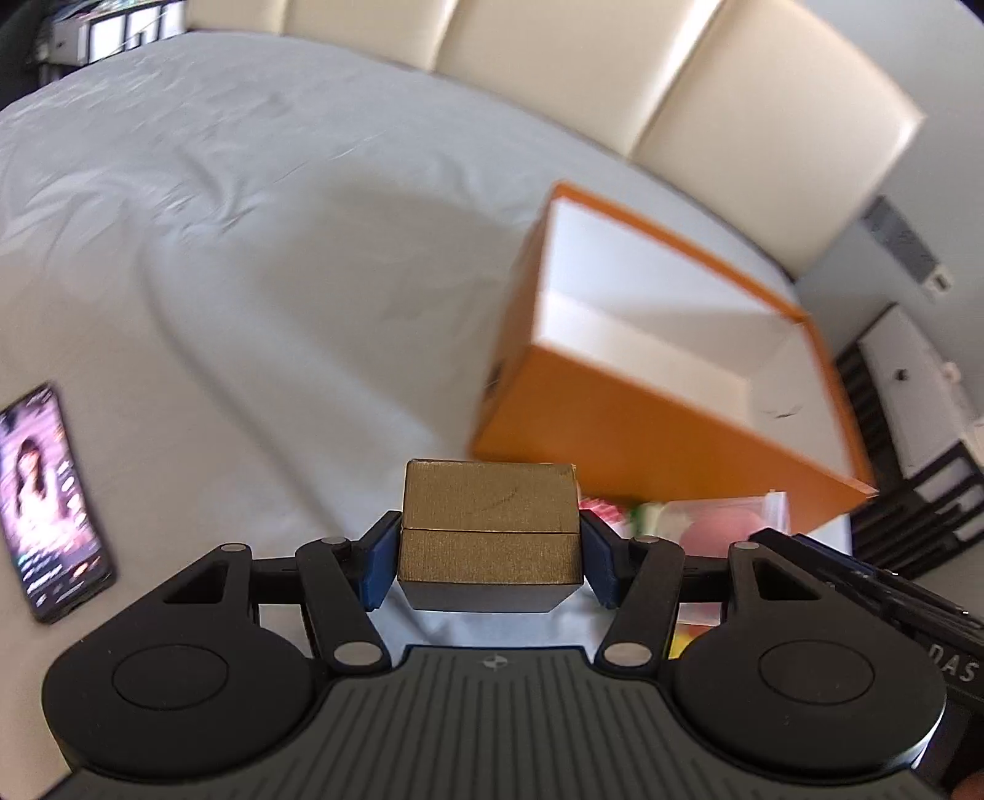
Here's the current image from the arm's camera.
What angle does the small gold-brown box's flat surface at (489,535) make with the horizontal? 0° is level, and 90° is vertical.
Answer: 18 deg
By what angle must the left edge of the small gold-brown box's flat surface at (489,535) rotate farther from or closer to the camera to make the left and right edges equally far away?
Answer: turn it farther from the camera by 2 deg
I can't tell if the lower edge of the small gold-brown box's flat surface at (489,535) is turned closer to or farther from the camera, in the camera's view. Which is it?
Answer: closer to the camera
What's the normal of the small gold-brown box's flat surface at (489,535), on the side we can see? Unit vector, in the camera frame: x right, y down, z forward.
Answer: (0.04, -0.50, -0.86)
